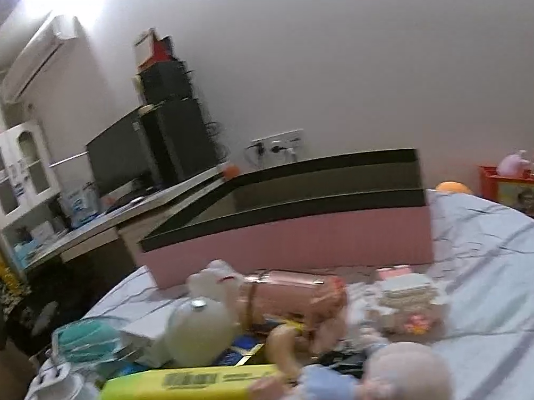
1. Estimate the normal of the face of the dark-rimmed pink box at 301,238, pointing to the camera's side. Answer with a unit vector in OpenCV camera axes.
(-0.38, 0.24, -0.89)
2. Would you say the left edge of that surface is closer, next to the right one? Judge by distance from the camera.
nope
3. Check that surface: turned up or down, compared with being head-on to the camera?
down
